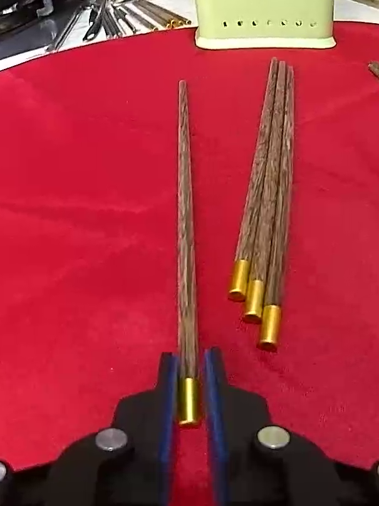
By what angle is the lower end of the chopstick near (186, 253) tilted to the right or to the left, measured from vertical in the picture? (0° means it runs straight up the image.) 1° right
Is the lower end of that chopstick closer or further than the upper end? Closer
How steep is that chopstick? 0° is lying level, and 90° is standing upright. 1°
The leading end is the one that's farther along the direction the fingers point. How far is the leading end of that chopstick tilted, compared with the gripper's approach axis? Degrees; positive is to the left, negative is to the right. 1
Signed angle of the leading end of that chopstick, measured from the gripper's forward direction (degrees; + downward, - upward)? -36
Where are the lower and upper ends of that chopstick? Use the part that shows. (190, 426) and (182, 80)
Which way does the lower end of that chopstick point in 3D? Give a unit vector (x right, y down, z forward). [0.02, 0.74, -0.67]
